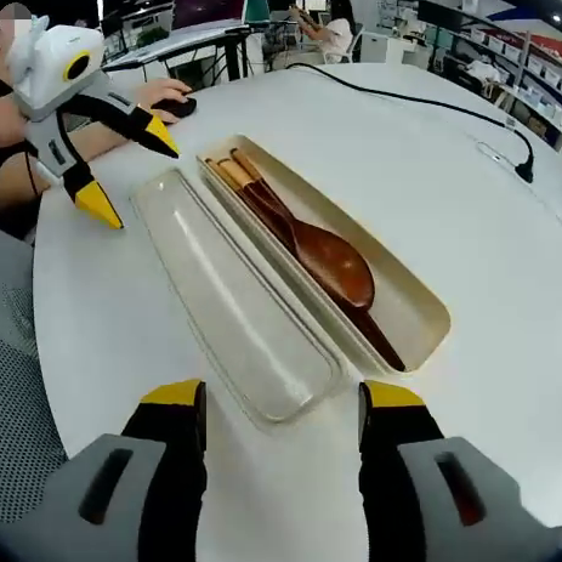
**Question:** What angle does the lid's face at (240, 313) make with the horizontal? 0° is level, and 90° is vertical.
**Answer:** 0°

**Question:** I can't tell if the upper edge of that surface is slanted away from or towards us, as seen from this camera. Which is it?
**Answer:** Away from us

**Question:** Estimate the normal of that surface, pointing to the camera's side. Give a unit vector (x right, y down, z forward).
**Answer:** x=-0.03, y=-0.50, z=-0.87

